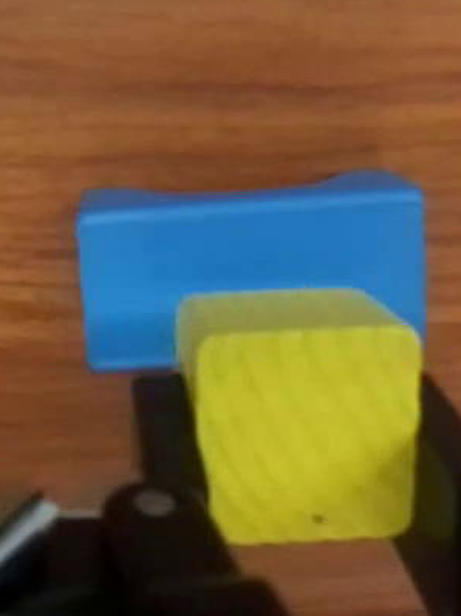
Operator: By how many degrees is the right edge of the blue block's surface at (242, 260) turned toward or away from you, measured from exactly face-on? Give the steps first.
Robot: Normal (right, down, forward): [0.06, 0.24, -0.97]
Result: Away by 4 degrees
